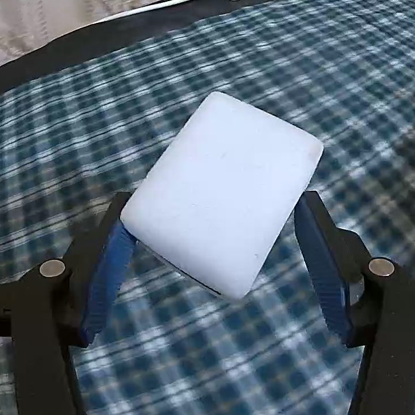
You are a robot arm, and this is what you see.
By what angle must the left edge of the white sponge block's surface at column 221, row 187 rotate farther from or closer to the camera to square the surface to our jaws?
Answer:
turn it farther from the camera by 2 degrees
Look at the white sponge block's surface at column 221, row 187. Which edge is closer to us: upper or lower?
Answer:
the lower edge
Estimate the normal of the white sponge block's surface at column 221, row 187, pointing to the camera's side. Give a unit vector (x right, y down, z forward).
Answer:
x=0.01, y=-0.35, z=-0.94
